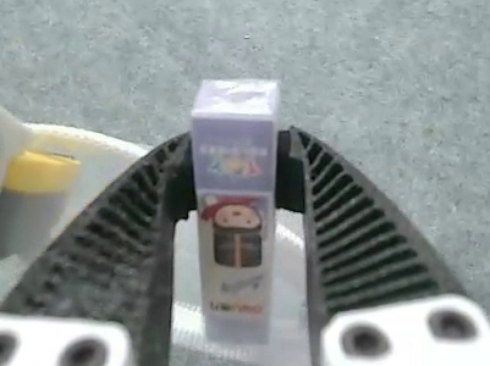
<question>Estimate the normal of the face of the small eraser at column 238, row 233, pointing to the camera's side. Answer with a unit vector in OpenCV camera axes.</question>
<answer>(-0.08, 0.60, -0.80)</answer>
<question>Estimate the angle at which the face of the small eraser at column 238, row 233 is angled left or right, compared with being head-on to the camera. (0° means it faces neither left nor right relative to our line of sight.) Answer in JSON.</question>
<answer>{"direction": "left", "degrees": 7}</answer>
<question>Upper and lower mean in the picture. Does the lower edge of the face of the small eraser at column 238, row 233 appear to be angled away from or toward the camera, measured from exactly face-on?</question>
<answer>away</answer>
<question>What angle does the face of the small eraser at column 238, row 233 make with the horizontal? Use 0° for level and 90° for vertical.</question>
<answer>61°</answer>
